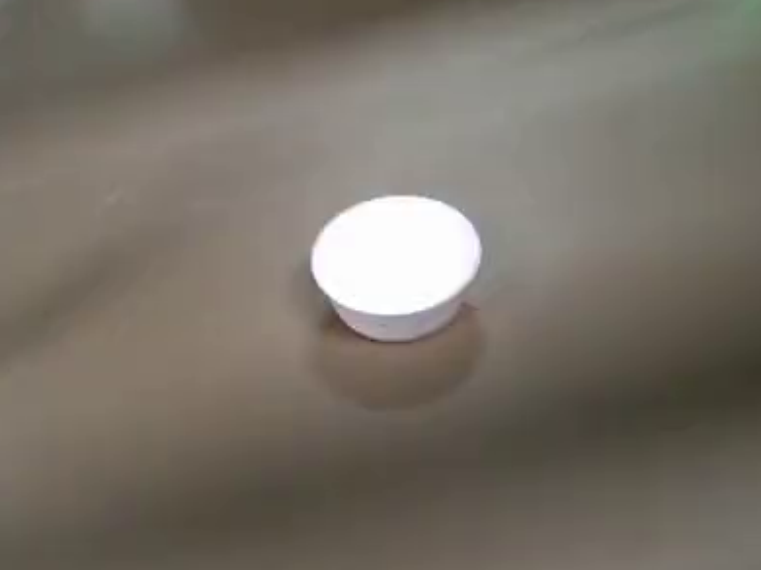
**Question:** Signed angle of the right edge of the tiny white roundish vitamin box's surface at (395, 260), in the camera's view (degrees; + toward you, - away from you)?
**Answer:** 7

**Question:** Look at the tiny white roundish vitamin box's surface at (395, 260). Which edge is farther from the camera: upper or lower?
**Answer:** The upper edge

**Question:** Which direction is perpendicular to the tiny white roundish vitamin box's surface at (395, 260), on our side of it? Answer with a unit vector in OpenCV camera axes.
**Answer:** (-0.10, -0.64, -0.76)

